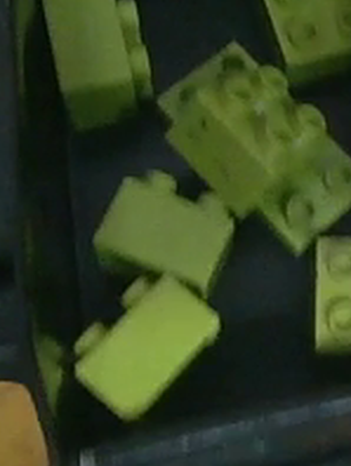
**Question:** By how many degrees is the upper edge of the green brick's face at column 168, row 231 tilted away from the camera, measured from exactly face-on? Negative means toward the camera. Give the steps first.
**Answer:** Normal (right, down, forward): [-0.02, -0.23, -0.97]
Result: 14

